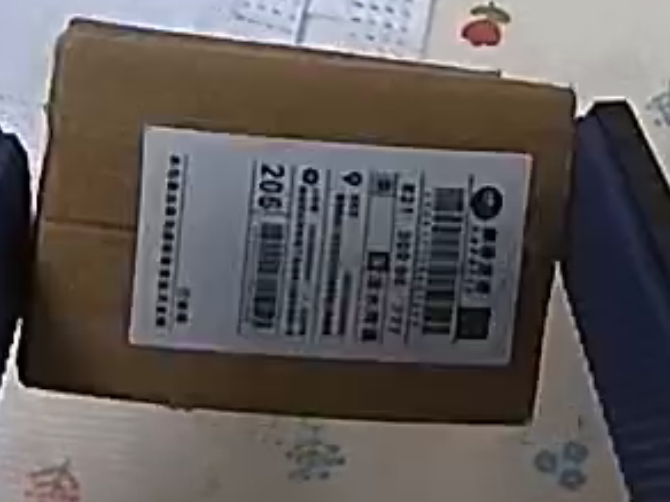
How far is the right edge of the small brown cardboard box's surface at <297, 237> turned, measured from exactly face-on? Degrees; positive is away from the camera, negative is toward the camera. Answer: 8
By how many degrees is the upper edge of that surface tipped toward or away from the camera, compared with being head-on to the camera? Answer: 4 deg toward the camera.
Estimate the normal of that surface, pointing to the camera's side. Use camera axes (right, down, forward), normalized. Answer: [0.17, 0.07, -0.98]
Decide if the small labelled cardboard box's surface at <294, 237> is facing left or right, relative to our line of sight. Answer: Right.
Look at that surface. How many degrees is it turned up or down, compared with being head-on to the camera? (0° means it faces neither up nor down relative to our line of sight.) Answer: 4 deg down.
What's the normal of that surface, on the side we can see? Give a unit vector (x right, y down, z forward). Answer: [0.17, 0.07, -0.98]
